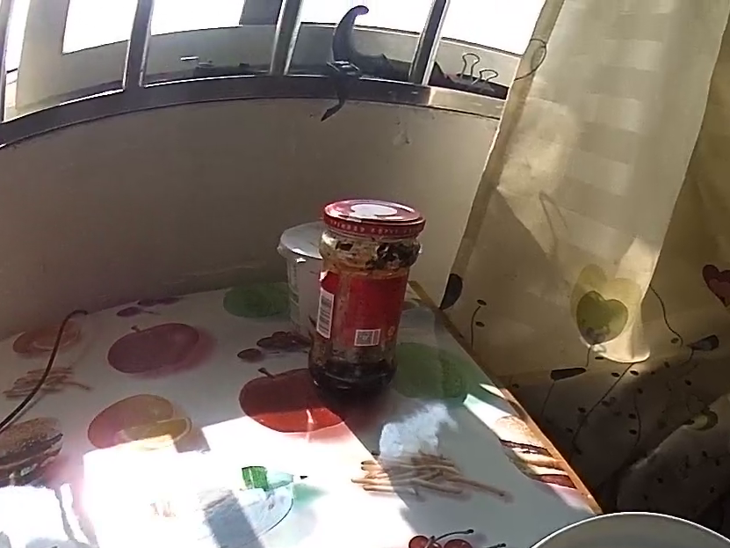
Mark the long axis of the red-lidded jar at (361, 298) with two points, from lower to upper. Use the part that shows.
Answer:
(351, 397) and (375, 200)
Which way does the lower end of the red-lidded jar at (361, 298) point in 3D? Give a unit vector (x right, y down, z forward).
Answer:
[-0.09, 0.94, 0.34]
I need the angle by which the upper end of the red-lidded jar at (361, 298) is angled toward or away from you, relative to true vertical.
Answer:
away from me by 1°
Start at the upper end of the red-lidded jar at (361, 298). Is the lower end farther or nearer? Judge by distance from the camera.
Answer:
farther
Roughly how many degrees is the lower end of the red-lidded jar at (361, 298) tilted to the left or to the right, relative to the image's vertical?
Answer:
to the left by 7°
